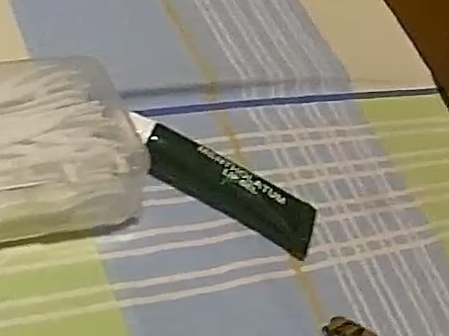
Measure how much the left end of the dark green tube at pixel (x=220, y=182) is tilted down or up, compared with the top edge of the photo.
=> up by 31 deg
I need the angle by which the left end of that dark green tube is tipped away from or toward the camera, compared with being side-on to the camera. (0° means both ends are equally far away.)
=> toward by 8 deg
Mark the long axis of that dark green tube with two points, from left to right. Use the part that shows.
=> (x=122, y=126) and (x=315, y=241)
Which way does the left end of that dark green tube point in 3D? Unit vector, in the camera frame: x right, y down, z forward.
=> (-0.86, -0.50, -0.14)
